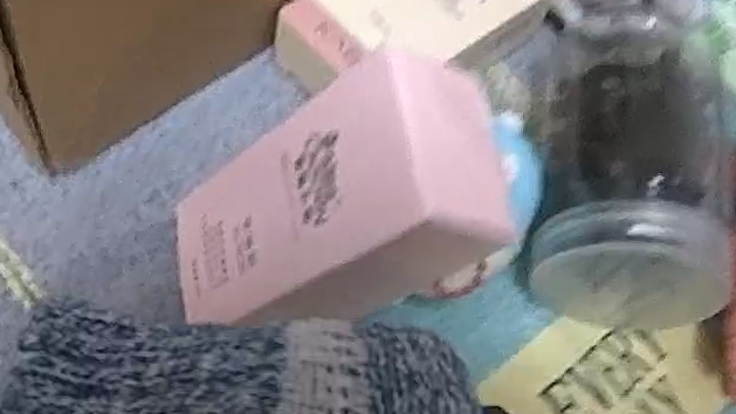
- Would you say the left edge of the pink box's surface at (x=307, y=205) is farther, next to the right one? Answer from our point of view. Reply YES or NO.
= YES
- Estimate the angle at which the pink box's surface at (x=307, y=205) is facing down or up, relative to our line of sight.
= up by 11°
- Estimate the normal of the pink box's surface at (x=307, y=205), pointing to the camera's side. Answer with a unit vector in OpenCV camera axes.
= x=-0.70, y=-0.12, z=-0.70
